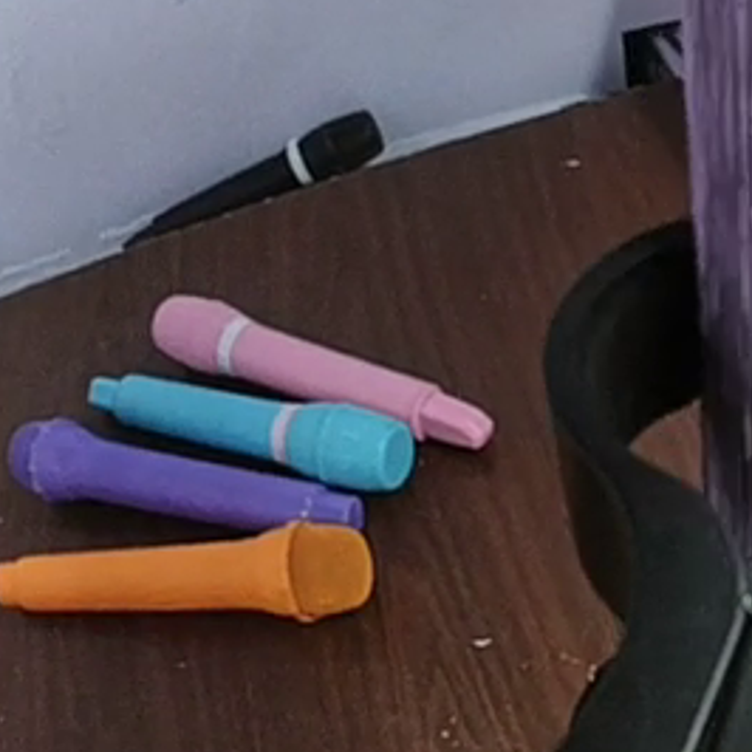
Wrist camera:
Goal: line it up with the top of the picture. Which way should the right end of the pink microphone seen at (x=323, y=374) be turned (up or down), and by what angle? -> Turn it up by 18 deg
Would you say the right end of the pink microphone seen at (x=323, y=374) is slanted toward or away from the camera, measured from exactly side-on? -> Toward
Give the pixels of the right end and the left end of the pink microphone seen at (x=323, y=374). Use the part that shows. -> (x=493, y=427) and (x=154, y=316)
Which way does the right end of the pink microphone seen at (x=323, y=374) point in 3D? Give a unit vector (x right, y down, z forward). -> (0.85, 0.26, -0.46)
